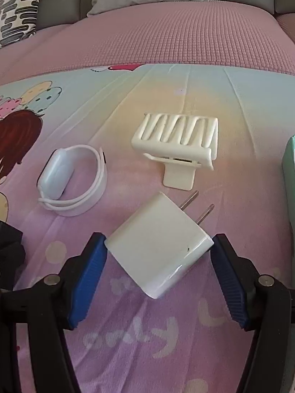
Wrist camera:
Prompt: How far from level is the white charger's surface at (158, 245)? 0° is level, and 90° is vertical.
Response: 12 degrees

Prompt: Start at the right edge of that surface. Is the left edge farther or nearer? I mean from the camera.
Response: farther

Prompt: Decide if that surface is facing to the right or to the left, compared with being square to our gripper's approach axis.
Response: to the left

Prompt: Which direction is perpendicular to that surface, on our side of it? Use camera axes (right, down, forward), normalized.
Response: (-0.20, -0.28, -0.94)

